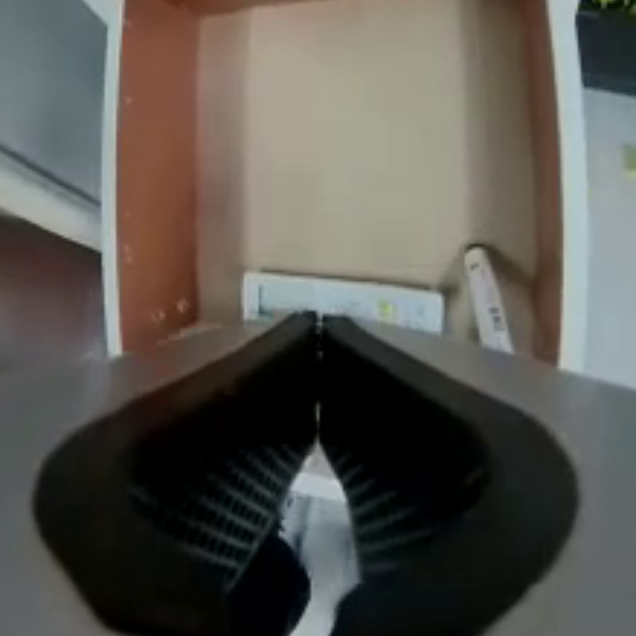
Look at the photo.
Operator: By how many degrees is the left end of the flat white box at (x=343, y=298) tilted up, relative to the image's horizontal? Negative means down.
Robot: 6
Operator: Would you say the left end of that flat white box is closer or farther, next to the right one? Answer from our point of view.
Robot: Farther.
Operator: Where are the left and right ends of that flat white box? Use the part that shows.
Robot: (x=241, y=285) and (x=446, y=306)
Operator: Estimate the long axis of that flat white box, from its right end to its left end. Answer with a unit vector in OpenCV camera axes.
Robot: [-0.94, -0.12, 0.32]
